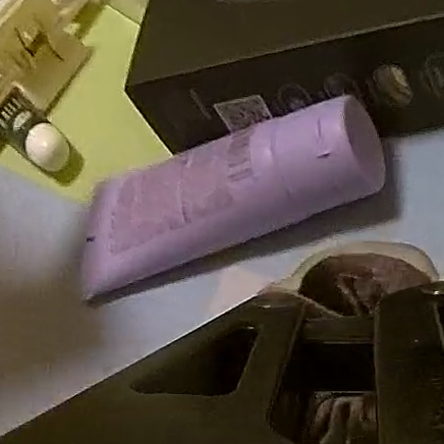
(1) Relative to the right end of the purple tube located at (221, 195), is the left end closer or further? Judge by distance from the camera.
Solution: further
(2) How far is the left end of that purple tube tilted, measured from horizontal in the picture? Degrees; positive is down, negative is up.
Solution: 21
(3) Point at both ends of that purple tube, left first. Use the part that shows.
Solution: (68, 255) and (378, 136)
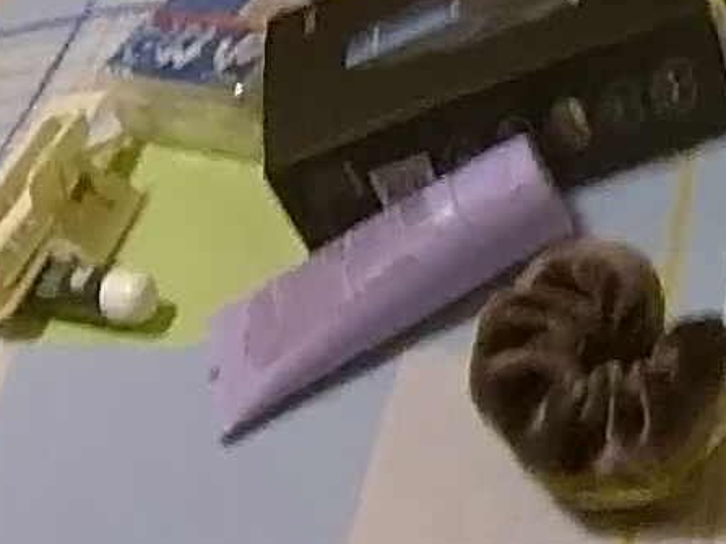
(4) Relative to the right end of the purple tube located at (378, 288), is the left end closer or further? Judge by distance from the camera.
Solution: further
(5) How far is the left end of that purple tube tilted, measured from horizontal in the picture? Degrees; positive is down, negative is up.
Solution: 31
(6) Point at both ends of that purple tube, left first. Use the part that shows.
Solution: (201, 399) and (559, 181)
